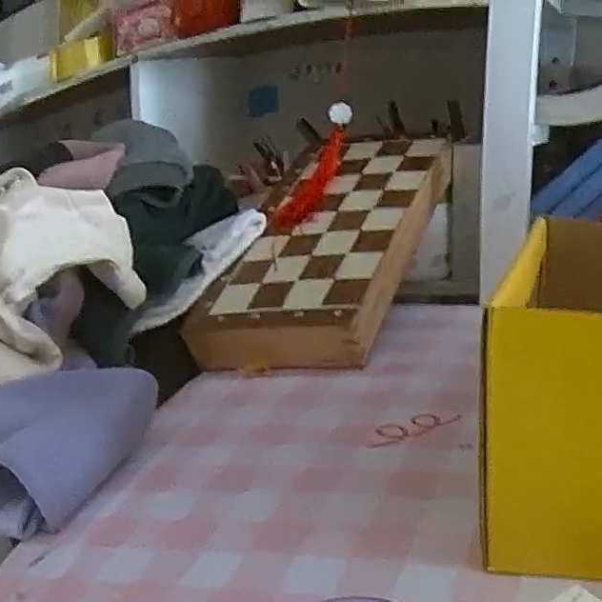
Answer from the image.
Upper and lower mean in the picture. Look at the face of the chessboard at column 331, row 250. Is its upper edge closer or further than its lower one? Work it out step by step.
Normal (right, down, forward): (-0.29, -0.75, -0.60)
Result: Further
